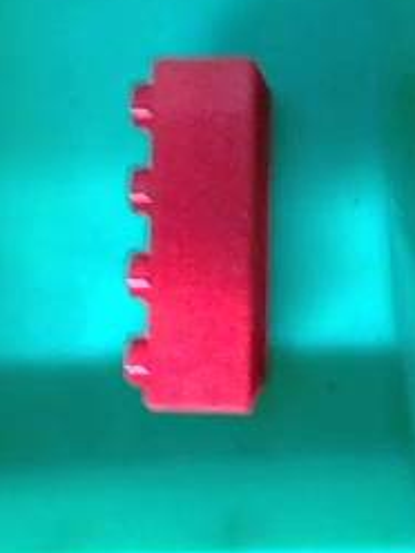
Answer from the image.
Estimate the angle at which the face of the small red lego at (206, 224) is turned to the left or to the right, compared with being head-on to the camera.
Left by 6 deg
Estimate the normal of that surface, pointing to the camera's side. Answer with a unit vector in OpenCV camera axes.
x=-0.10, y=0.05, z=-0.99
